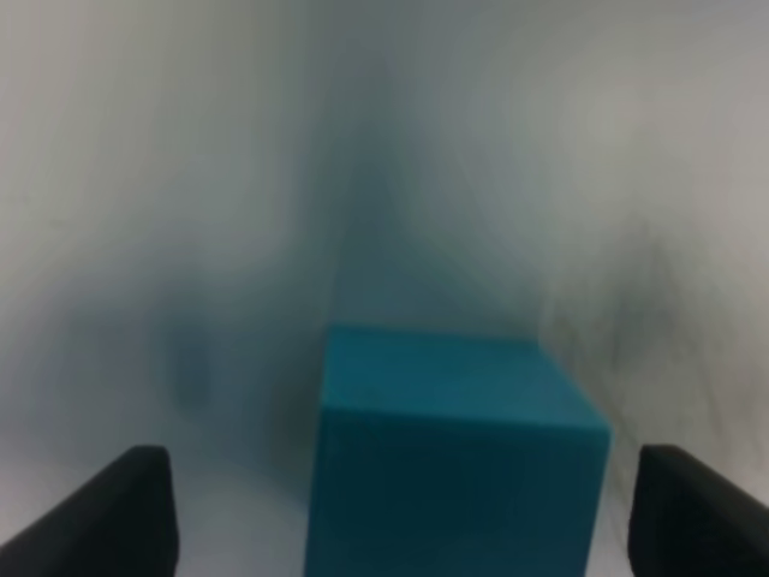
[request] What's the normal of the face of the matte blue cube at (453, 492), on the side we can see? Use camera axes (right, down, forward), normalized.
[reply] (0.07, 0.22, -0.97)
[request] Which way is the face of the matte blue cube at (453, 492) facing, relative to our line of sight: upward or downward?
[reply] down
